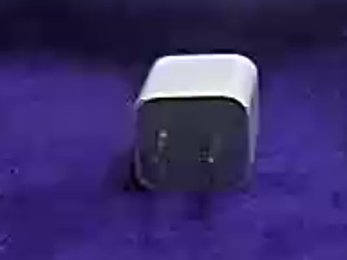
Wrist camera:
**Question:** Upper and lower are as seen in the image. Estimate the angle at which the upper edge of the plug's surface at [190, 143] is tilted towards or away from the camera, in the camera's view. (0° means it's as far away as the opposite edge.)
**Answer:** towards the camera by 19°

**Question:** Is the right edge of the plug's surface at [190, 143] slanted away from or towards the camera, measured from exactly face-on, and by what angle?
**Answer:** towards the camera by 9°

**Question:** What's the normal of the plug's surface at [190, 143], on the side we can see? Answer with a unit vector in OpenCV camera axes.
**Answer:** x=-0.15, y=0.31, z=-0.94

